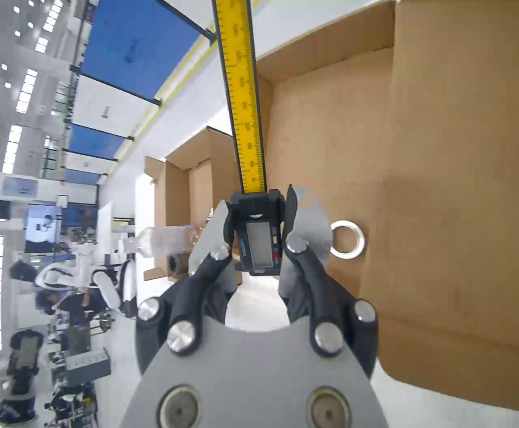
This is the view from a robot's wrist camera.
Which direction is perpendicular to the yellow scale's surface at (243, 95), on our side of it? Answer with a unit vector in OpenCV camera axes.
x=0.02, y=0.52, z=-0.86
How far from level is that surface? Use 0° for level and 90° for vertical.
51 degrees
